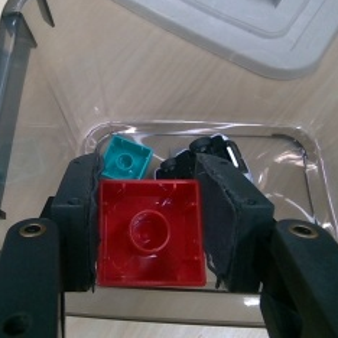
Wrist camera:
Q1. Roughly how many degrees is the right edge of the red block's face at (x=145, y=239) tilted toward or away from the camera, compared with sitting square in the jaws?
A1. 1° away

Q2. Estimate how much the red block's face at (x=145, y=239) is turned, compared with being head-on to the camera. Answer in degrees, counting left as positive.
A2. -6

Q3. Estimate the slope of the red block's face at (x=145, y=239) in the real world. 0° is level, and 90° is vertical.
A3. 4°

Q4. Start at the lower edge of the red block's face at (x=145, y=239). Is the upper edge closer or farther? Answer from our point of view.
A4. farther

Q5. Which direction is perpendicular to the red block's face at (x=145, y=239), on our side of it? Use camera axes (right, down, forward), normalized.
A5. (0.16, -0.36, -0.92)

